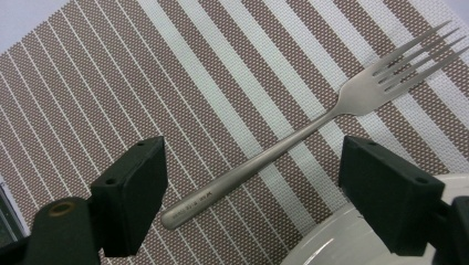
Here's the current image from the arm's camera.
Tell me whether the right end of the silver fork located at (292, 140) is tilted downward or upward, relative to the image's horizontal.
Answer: Up.
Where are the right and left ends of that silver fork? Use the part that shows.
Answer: (459, 31) and (162, 224)
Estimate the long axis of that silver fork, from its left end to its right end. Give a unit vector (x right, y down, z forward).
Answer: [0.84, -0.55, -0.03]
